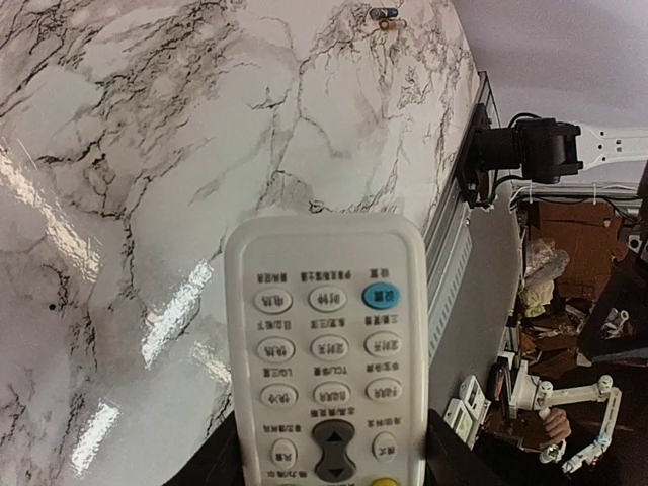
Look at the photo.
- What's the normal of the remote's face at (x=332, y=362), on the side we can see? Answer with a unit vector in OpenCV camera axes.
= x=0.06, y=-0.12, z=-0.99
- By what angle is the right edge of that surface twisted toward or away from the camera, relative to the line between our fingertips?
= Away by 6 degrees
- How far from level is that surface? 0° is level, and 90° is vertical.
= 45 degrees
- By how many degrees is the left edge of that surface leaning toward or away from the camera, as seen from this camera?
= Toward by 5 degrees
